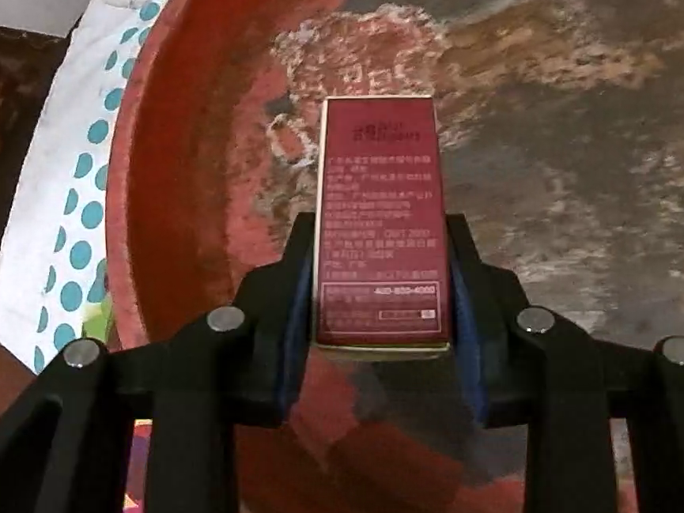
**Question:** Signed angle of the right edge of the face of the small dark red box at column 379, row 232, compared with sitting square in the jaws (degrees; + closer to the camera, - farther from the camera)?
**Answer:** 2

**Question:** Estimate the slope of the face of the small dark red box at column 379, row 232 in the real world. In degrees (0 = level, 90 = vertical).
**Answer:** 6°

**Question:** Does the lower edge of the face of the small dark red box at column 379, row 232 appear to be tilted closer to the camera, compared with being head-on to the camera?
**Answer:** Yep

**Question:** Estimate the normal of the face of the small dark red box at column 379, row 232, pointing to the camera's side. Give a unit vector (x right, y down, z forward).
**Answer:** (-0.09, -0.28, -0.95)

